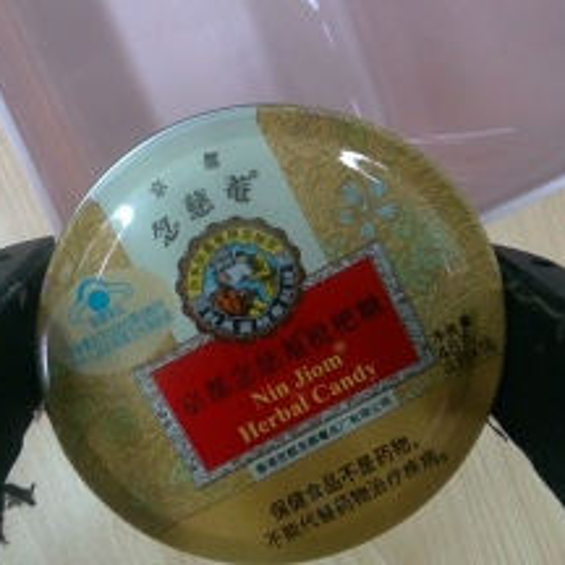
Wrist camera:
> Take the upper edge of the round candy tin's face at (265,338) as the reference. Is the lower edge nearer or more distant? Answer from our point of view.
More distant.
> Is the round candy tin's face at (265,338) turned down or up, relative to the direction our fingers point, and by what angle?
Up by 10°.
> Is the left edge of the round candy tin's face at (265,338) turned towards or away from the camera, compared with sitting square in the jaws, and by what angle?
Towards by 2°.
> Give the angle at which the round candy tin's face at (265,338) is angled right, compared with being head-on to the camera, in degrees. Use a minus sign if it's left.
9
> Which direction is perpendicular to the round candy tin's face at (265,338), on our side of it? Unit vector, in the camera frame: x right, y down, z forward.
(0.18, 0.19, -0.97)
